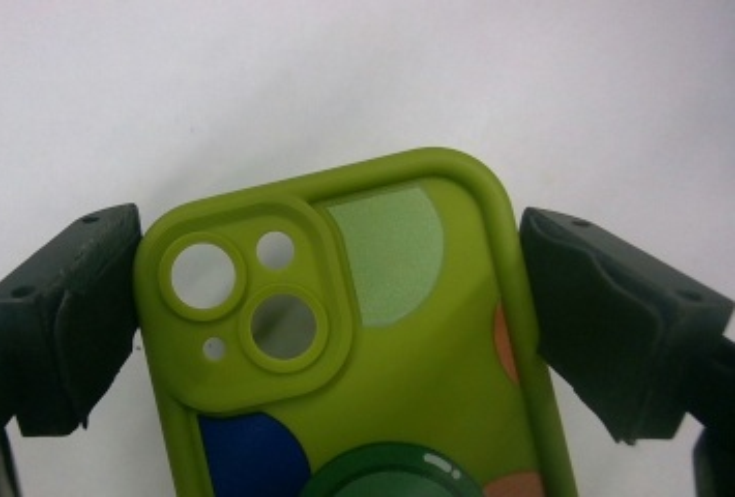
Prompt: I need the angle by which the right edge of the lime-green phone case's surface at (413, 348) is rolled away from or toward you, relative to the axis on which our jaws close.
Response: 1° toward me

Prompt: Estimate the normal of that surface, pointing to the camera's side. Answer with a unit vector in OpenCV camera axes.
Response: [0.15, -0.02, -0.99]

